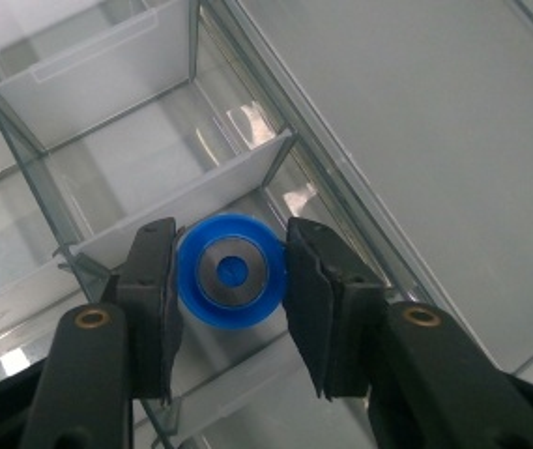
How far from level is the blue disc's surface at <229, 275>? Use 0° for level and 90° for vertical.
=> 19 degrees
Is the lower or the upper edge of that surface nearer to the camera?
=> The upper edge
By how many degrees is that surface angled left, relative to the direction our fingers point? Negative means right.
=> 0
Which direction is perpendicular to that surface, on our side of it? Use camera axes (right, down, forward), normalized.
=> x=0.18, y=0.12, z=-0.98
